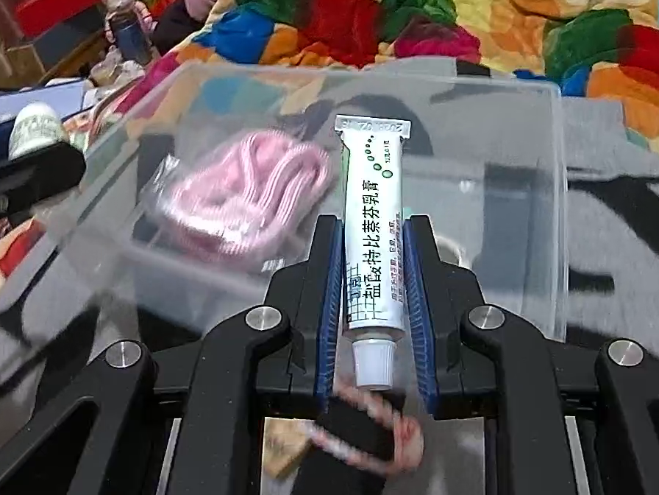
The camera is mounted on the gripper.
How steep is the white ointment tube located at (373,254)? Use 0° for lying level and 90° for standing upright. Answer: 13°
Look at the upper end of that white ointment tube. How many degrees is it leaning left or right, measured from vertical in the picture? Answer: left by 1°
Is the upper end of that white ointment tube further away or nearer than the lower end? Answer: further away
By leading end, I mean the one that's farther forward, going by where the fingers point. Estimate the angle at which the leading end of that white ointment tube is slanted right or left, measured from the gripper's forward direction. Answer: left by 1°
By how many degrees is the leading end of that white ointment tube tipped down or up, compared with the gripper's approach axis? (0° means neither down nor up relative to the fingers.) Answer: up by 33°
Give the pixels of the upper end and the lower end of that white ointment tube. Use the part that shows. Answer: (369,114) and (376,393)
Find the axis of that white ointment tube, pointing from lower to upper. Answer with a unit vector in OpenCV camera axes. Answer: x=0.03, y=-0.90, z=0.43
